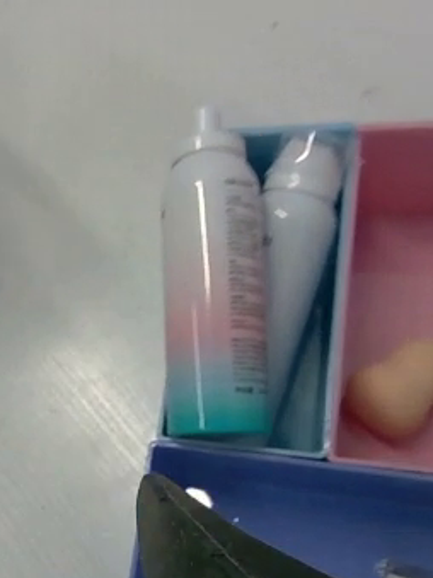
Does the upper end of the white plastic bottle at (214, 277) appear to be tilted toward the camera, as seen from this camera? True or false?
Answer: False
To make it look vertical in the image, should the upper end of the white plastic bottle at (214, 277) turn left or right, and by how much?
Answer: Turn it 4° right
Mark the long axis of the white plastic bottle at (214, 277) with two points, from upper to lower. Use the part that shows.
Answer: (201, 108) and (225, 434)
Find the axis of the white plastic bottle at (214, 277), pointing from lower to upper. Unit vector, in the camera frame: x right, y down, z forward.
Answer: (-0.09, -0.96, 0.28)
